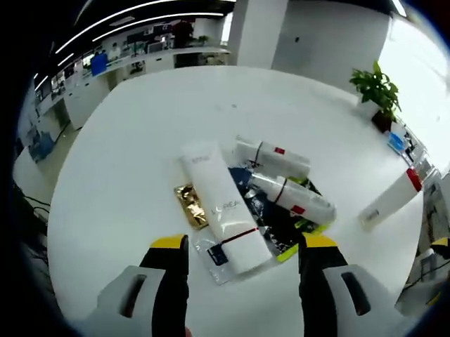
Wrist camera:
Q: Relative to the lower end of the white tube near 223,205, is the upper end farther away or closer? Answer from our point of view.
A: Farther away.
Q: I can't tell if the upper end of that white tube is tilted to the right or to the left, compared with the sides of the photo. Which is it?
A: Left.
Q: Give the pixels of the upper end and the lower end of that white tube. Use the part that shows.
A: 196,142 and 254,267
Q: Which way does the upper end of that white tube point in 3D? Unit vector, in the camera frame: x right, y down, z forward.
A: (-0.37, -0.69, 0.62)
